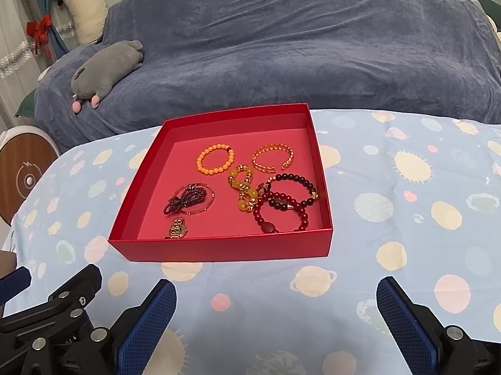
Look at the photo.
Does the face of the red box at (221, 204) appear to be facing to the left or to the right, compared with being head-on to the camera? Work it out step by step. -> Normal (right, down, forward): x=-0.17, y=-0.68, z=-0.71
Result: left
